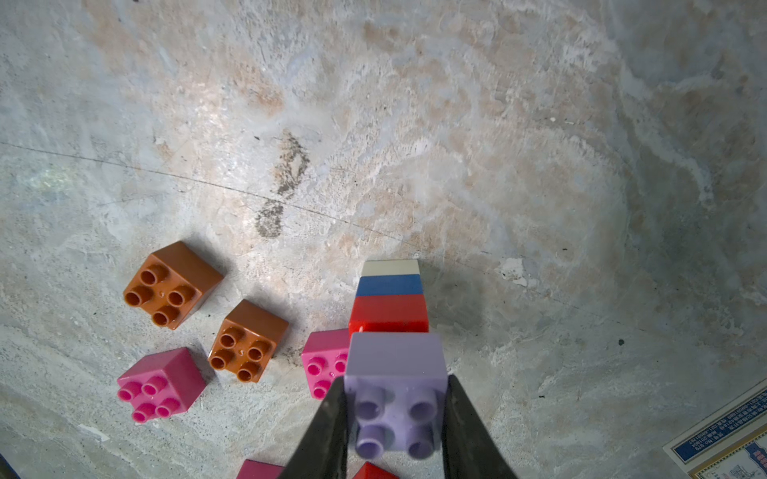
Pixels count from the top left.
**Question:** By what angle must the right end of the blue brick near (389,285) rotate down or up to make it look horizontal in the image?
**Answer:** Turn it down by 2 degrees

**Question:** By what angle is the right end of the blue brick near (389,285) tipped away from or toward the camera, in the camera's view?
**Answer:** Toward by 2 degrees

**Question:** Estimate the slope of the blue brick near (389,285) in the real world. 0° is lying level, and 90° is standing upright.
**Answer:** 0 degrees

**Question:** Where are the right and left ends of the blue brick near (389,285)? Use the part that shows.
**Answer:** (422,284) and (356,286)

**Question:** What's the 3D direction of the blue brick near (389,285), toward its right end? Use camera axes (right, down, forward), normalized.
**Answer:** x=1.00, y=-0.03, z=-0.04

